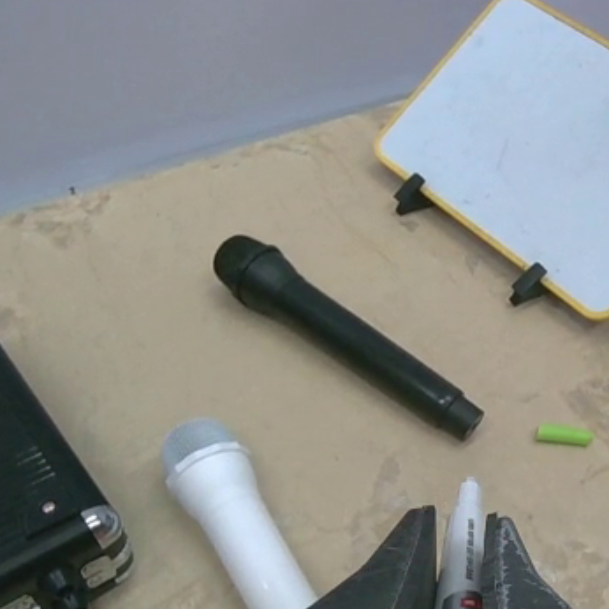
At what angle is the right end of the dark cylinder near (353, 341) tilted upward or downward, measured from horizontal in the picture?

down by 35°

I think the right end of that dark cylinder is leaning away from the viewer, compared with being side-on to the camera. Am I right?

no

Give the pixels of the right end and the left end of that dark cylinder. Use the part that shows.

(475, 427) and (219, 247)

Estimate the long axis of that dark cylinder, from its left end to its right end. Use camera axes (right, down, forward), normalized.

x=0.73, y=0.52, z=-0.44

